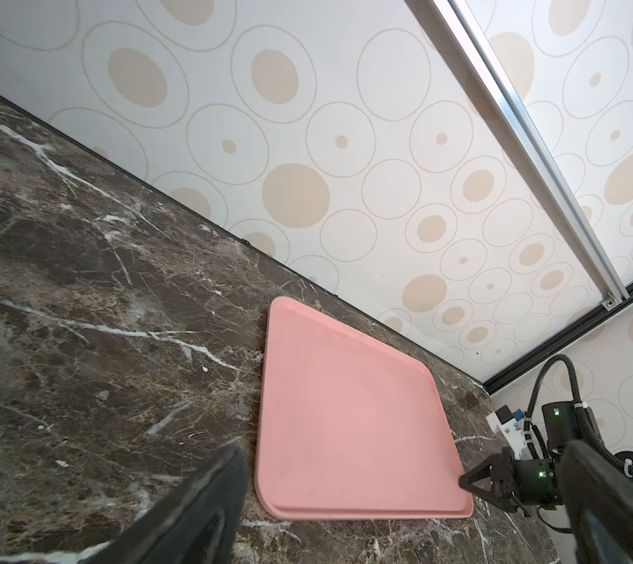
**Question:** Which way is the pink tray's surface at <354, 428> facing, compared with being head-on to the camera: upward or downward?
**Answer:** Up.

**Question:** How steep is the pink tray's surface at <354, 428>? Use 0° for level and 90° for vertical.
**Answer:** 0°.

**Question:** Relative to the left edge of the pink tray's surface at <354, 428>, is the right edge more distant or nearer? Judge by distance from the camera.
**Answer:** More distant.

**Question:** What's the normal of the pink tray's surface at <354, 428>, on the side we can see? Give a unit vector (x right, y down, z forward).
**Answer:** (0.61, -0.61, -0.51)

